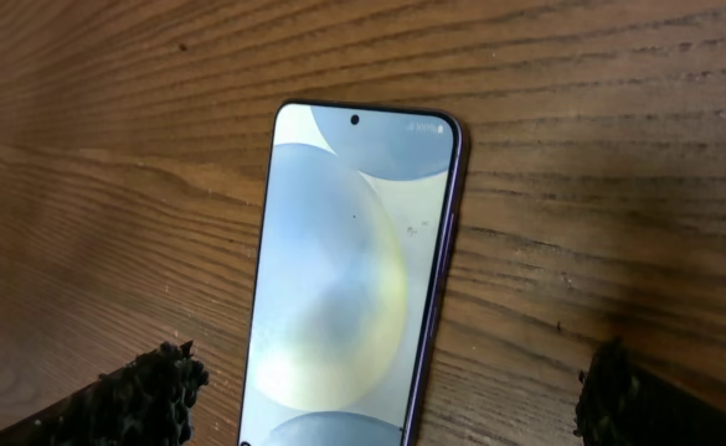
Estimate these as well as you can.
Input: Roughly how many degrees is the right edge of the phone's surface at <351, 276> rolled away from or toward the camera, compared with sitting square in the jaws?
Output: 29° toward
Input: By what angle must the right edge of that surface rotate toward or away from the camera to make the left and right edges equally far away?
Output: Turn it 36° away from the camera
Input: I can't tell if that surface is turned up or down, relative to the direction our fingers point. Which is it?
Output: Up
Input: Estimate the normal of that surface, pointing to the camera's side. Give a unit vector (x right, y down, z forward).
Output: (-0.56, 0.06, -0.83)
